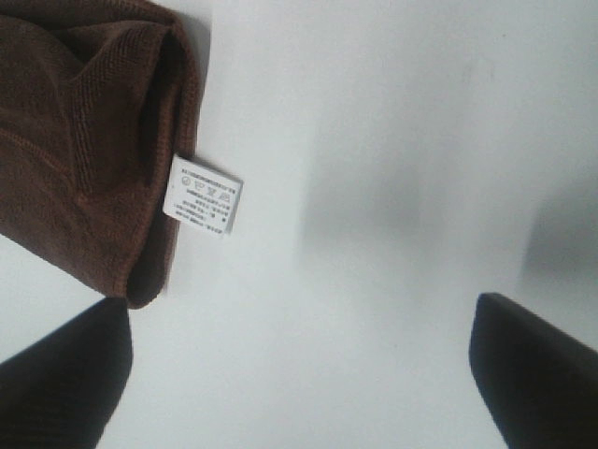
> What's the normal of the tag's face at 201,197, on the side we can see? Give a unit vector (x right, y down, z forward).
[-0.30, 0.24, -0.92]
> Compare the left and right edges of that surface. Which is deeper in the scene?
The left edge
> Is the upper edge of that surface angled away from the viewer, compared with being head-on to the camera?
No
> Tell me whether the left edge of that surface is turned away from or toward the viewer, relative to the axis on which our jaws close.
Away from the viewer
